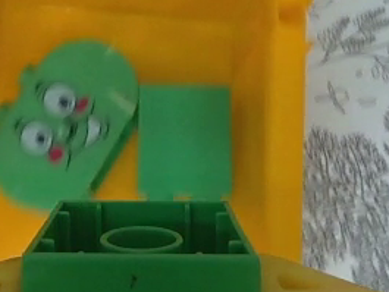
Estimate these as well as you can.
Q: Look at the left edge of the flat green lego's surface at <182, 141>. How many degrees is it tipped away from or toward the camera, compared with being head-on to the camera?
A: 2 deg toward the camera
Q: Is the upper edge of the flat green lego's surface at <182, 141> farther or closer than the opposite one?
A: Farther
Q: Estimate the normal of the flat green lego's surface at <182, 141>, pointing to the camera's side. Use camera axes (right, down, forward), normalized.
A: [0.05, -0.15, -0.99]
